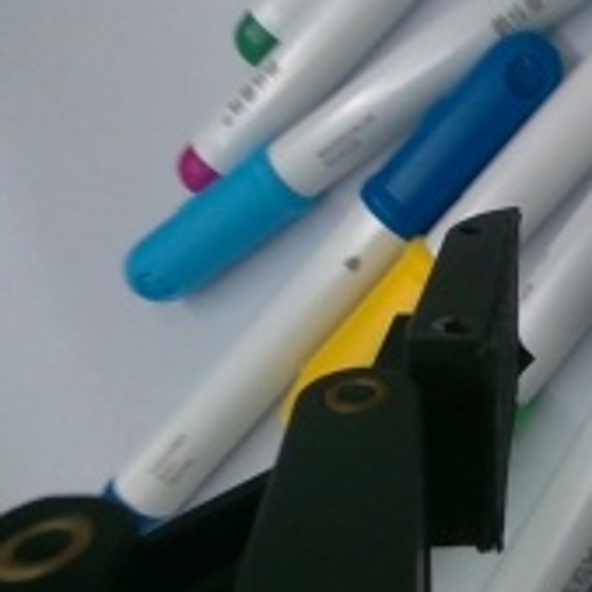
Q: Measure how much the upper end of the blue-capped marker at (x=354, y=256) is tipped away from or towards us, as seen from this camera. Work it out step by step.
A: Ends: upper (x=544, y=36); lower (x=134, y=513)
Axis, lower to upper (right, down, forward): (0.57, -0.70, -0.42)
Result: 24 degrees towards us
